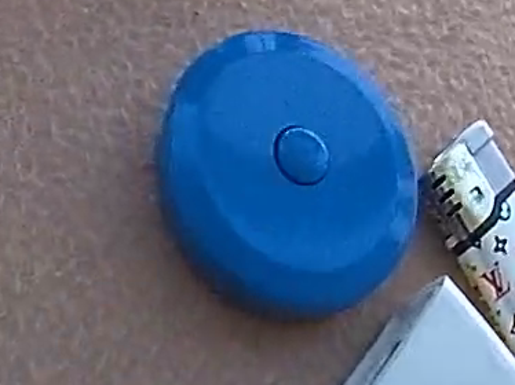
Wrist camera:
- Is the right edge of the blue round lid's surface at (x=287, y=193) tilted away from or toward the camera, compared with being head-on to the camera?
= away
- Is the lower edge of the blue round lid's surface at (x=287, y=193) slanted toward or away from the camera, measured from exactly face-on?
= toward
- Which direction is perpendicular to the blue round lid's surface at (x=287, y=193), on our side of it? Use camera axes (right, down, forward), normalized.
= [0.27, -0.35, -0.90]
